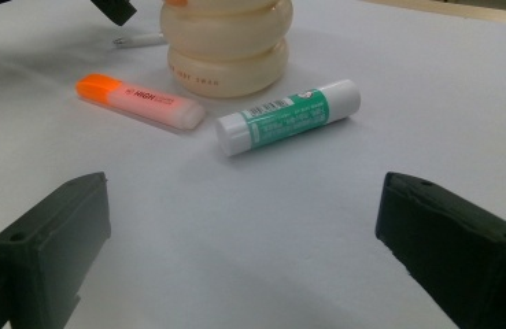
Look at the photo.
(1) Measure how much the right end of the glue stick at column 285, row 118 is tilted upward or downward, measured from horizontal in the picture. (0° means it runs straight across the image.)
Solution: 17° upward
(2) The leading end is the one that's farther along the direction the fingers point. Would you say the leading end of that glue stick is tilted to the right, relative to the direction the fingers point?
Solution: Yes
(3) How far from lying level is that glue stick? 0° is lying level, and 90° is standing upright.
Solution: 0°
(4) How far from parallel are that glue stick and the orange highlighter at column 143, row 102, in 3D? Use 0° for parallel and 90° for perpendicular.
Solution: 52°
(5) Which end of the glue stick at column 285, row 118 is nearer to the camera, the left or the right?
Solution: The left end
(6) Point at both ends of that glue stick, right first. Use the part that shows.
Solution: column 359, row 95 and column 218, row 139
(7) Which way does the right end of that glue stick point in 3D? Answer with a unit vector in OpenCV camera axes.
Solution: [0.90, -0.31, 0.31]
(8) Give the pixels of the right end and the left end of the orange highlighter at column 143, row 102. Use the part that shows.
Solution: column 203, row 121 and column 77, row 81
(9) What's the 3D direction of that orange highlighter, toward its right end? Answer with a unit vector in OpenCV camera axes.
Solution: [0.90, 0.33, -0.30]
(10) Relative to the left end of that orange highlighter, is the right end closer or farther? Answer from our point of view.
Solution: Closer
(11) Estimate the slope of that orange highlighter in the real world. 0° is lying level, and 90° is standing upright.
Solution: 0°
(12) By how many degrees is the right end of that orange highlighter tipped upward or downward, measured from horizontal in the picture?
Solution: 18° downward
